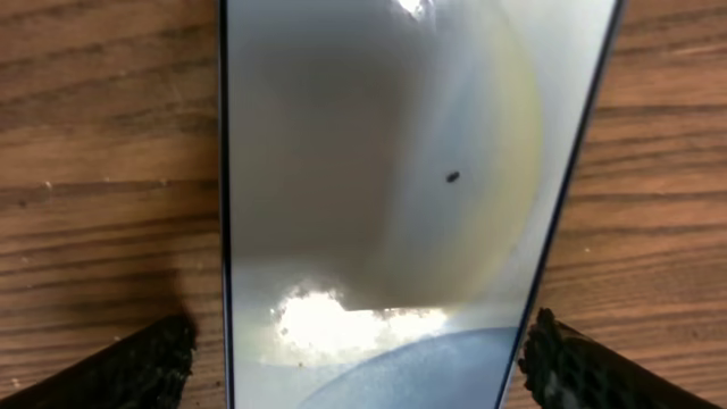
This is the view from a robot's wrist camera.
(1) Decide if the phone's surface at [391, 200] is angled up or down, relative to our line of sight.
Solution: down
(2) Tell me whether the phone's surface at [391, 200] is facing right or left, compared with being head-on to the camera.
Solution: right
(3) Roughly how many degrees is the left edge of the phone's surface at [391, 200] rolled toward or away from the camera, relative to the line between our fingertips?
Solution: 4 deg toward
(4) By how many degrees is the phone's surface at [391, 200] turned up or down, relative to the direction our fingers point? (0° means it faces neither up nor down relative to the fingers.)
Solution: 7 deg up
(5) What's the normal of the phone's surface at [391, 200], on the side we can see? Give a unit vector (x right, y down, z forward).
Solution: (0.07, 0.32, -0.94)
